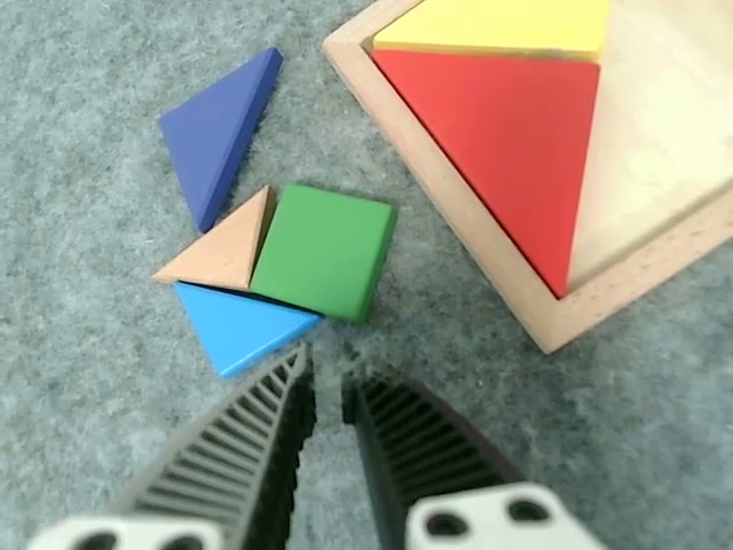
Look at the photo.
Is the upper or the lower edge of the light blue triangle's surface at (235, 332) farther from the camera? upper
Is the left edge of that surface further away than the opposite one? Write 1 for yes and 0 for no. 1
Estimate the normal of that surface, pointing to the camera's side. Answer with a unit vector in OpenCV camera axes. [-0.23, -0.28, -0.93]
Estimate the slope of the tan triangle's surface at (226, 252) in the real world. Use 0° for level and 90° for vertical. 8°
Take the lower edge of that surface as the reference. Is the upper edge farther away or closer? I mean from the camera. farther away
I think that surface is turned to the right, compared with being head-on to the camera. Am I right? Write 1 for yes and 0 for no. 0
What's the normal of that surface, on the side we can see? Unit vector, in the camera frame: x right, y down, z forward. [-0.30, -0.34, -0.89]
